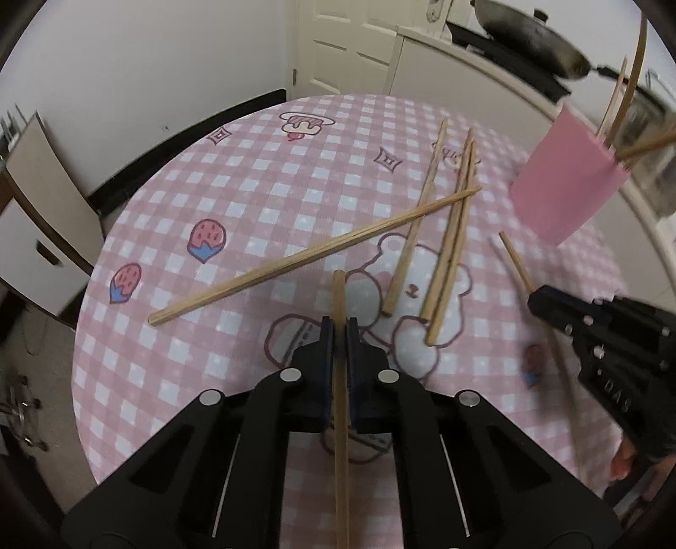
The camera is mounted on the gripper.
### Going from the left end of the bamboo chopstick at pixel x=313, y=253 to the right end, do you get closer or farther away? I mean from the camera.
farther away

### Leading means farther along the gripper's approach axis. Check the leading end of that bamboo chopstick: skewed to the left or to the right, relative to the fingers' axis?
to the right

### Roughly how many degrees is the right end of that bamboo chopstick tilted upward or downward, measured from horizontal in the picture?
22 degrees upward

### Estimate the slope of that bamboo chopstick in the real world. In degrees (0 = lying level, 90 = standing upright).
0 degrees

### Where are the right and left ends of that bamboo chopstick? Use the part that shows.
x=481, y=189 and x=148, y=322

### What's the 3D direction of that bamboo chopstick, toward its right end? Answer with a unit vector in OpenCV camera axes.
(0.88, -0.38, 0.29)

